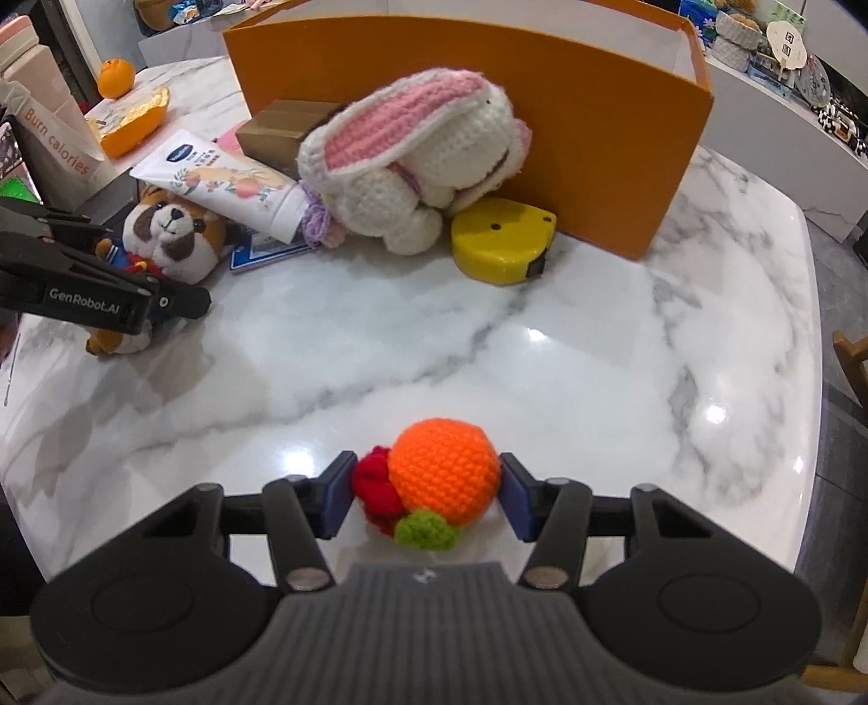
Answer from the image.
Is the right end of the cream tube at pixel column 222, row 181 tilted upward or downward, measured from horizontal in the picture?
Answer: downward
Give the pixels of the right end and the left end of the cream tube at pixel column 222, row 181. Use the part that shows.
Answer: column 302, row 220 and column 143, row 146
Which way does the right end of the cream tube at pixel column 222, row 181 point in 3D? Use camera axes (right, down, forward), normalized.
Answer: (0.86, 0.45, 0.25)
